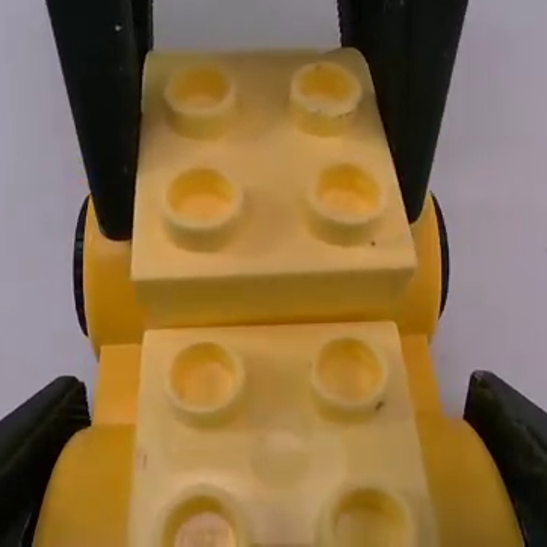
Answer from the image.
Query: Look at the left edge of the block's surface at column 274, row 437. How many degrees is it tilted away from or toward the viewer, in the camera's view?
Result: Toward by 2 degrees.
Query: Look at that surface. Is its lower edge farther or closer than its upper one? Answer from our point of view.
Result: Closer.
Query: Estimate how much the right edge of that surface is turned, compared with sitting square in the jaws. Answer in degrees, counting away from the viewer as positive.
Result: 2
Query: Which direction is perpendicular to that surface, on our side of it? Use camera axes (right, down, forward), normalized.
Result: (0.03, -0.47, -0.88)
